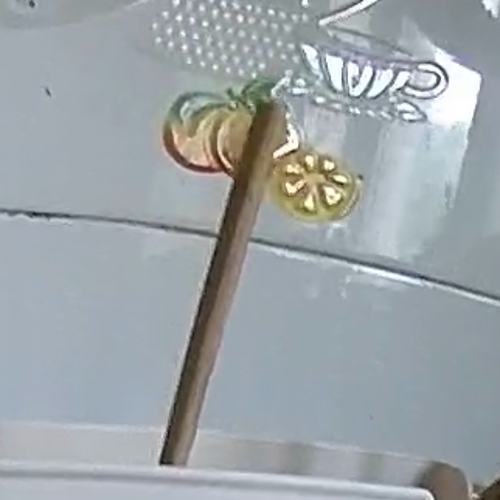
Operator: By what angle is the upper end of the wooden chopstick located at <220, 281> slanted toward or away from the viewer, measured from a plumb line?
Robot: Toward by 14 degrees.
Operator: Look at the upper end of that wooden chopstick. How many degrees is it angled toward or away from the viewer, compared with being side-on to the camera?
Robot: Toward by 14 degrees.
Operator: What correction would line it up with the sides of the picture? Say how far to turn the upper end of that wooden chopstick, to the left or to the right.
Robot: Turn it left by 16 degrees.
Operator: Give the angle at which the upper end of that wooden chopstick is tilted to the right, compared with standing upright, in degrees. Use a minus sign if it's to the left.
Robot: 5
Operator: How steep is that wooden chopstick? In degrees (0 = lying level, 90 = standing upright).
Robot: 75 degrees.
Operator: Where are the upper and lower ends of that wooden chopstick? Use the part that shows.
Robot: <275, 101> and <172, 466>
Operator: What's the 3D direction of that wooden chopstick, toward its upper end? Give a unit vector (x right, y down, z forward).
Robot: (0.25, -0.95, -0.20)
